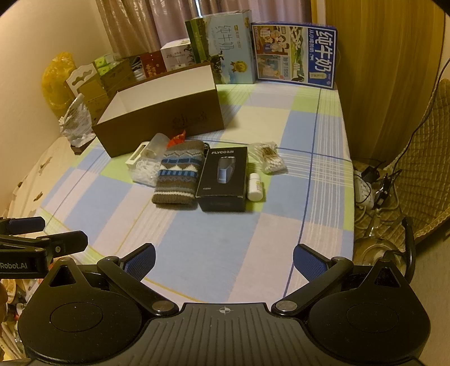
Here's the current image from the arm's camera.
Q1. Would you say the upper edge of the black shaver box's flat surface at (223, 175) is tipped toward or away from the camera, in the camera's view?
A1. away

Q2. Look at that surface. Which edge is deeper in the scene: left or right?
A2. left

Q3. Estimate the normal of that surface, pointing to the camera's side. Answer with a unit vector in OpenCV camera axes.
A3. x=-0.17, y=-0.67, z=-0.72

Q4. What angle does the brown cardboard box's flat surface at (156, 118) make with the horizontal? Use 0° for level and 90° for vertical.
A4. 89 degrees

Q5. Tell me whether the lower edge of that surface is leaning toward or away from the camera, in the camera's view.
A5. away

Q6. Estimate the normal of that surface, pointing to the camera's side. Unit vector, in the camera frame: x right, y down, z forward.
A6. x=0.12, y=0.75, z=-0.66

